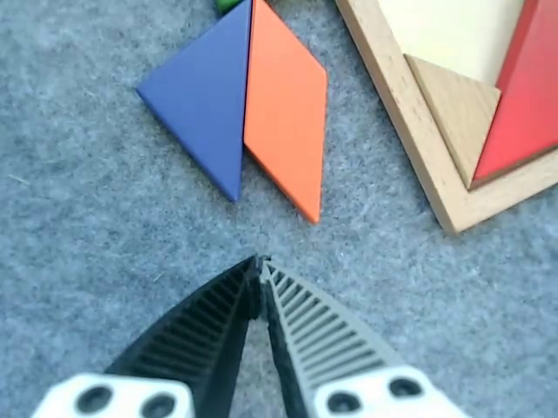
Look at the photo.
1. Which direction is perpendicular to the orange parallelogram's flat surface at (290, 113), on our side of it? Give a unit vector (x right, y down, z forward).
[0.09, -0.04, -0.99]
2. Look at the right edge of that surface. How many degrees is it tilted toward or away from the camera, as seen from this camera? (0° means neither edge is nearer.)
7 degrees away.
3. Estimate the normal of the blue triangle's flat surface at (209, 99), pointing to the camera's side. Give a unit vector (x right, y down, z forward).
[0.09, -0.04, -1.00]
